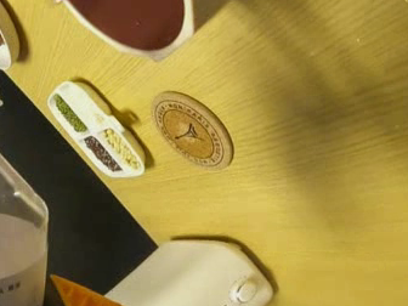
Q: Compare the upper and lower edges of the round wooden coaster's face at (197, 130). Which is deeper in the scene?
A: Lower
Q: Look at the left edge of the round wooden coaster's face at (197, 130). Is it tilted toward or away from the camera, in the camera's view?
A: Away
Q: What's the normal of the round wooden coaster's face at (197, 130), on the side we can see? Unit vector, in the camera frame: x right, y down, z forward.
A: (-0.60, 0.62, -0.51)
